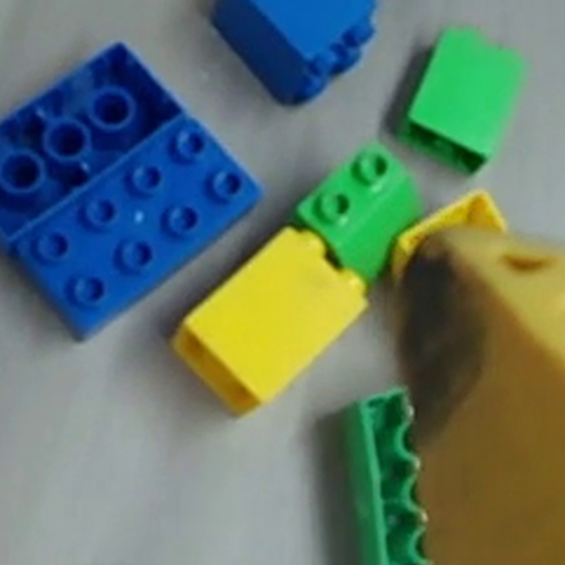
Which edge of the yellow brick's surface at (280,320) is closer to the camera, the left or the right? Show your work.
Normal (right, down, forward): (0.21, -0.25, -0.94)
Result: Left
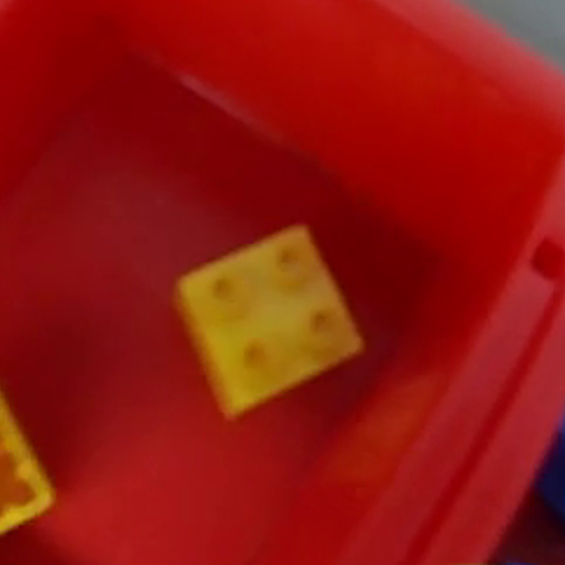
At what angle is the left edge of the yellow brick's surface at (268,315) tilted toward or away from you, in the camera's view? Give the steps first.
Normal (right, down, forward): (0.14, -0.21, -0.97)
Result: 8 degrees toward
